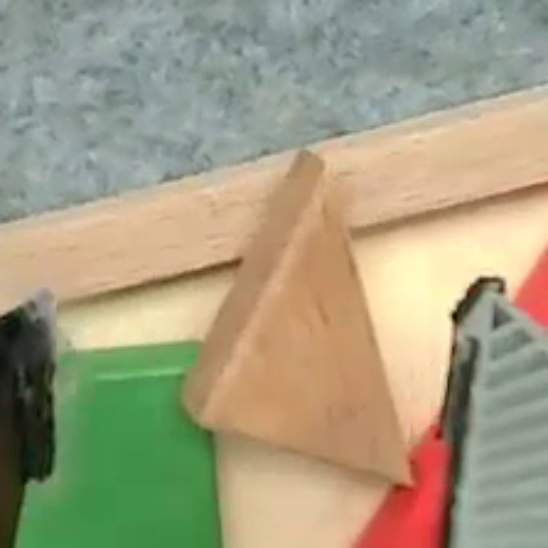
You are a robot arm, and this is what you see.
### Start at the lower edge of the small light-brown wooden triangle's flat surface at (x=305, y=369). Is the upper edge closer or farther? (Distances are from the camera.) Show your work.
Normal (right, down, forward): [0.40, 0.24, -0.88]
Result: Closer.

